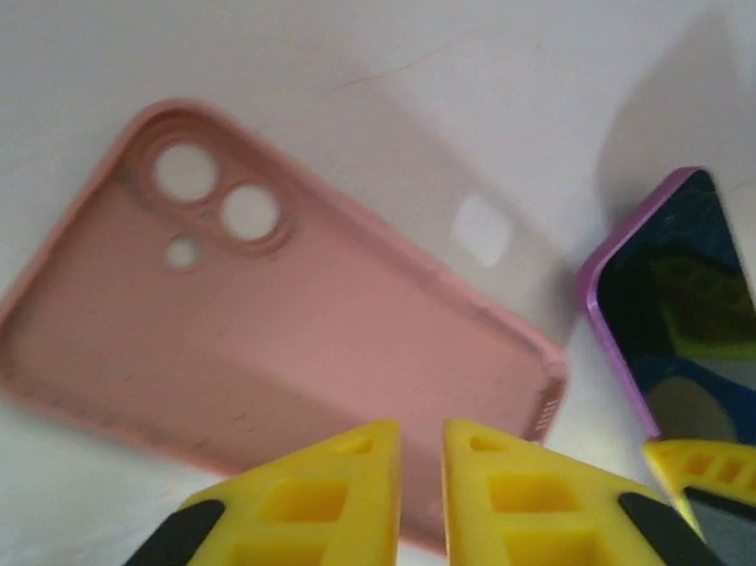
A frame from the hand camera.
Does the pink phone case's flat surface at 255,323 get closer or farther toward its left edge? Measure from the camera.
closer

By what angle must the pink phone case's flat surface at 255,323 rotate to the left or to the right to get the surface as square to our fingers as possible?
turn it 32 degrees left

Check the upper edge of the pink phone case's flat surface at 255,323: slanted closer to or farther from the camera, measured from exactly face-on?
closer

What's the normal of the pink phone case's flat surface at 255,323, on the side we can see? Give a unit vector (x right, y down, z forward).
(0.42, 0.08, -0.90)

